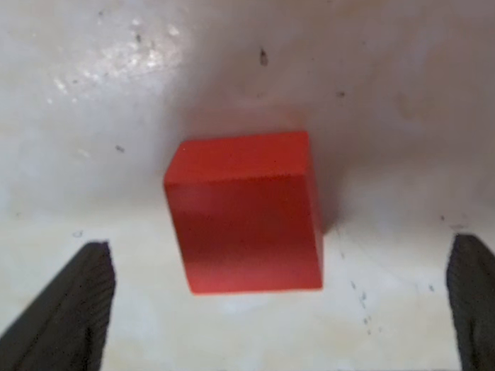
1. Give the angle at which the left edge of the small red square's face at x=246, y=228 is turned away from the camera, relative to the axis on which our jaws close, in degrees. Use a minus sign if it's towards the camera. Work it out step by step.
Normal (right, down, forward): x=-0.17, y=0.60, z=-0.78
Line between the fingertips: x=1.00, y=0.00, z=-0.05
Result: 7
